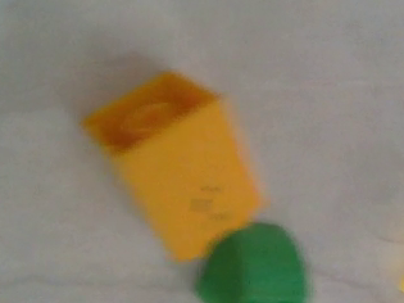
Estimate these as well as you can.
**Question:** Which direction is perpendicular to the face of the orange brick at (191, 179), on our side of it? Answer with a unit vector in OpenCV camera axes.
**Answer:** (0.44, 0.32, -0.84)

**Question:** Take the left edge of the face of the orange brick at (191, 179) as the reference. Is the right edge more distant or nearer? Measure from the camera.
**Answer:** More distant.

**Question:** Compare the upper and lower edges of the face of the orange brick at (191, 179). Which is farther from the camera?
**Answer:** The lower edge.

